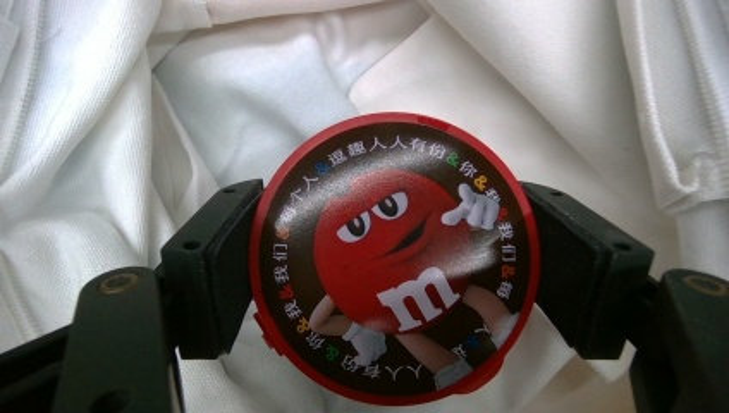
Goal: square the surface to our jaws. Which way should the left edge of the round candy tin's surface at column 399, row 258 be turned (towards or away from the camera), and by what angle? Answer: 0 degrees
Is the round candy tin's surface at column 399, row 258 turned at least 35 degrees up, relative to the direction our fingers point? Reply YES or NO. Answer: NO
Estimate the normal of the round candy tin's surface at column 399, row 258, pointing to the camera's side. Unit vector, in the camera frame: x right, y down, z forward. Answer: x=0.01, y=-0.07, z=-1.00
